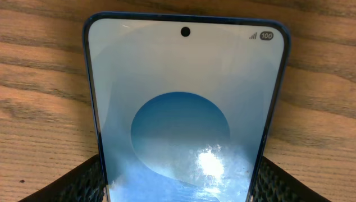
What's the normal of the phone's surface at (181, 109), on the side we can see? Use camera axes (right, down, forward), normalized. x=-0.03, y=0.36, z=-0.93
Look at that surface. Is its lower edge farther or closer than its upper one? Farther
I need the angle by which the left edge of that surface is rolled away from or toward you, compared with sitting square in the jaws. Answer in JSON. {"direction": "away", "degrees": 1}
